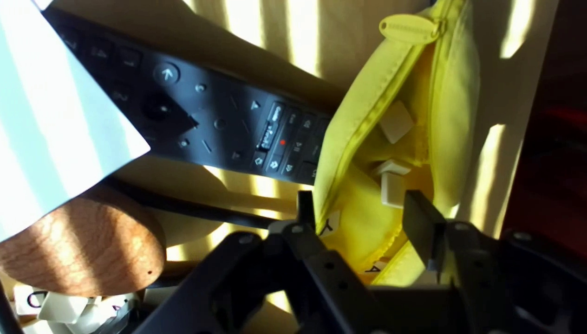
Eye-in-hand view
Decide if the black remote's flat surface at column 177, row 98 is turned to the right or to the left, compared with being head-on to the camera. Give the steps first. Normal (right, down, forward): x=0.44, y=0.42, z=-0.79
Result: Right.
